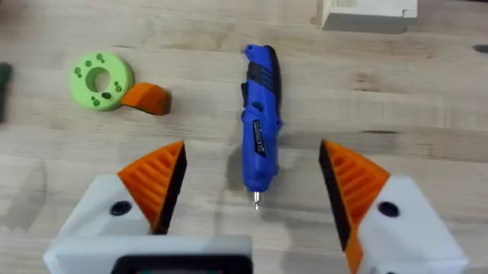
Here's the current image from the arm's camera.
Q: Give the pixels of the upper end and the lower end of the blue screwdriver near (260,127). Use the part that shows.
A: (262,44) and (258,209)
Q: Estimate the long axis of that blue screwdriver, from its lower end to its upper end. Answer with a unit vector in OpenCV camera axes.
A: [0.03, -0.99, 0.11]
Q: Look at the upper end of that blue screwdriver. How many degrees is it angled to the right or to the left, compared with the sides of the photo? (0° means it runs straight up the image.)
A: right by 2°
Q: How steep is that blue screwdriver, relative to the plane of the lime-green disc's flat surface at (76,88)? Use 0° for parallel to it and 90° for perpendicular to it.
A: 3°
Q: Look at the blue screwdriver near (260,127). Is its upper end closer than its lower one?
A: no
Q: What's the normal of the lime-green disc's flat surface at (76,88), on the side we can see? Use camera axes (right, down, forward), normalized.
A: [-0.06, -0.06, -1.00]
